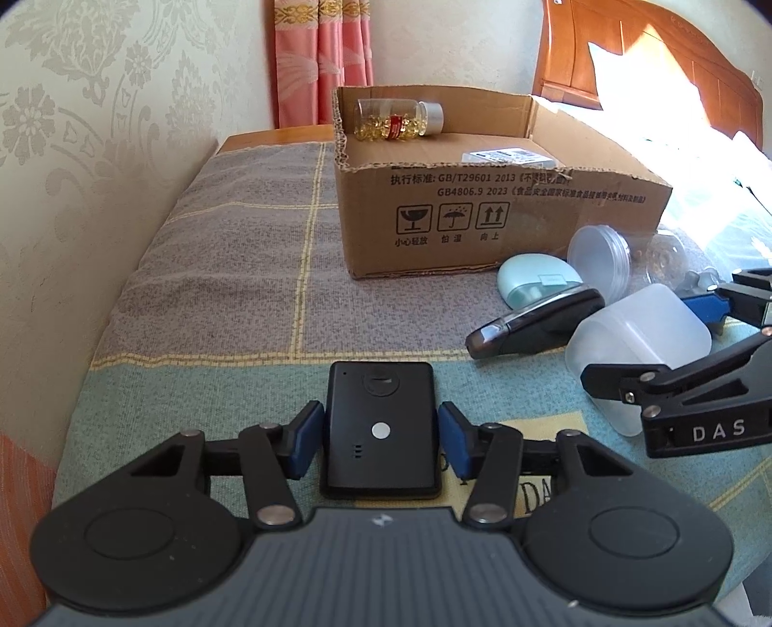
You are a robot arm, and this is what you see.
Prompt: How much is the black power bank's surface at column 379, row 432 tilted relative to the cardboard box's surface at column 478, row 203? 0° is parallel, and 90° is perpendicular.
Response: 89 deg

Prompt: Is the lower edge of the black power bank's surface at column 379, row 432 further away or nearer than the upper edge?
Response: Nearer

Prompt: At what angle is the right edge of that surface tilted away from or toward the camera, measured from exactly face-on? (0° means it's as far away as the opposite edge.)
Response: 1 deg toward the camera

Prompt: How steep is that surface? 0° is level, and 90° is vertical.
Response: 3 deg

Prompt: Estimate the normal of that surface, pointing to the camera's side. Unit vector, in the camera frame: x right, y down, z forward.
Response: (-0.01, -0.65, -0.76)

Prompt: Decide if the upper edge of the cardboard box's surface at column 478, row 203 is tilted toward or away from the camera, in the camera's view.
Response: Toward the camera

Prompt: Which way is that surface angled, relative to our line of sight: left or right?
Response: Right

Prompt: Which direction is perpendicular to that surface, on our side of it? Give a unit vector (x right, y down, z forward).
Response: (0.16, 0.73, -0.66)

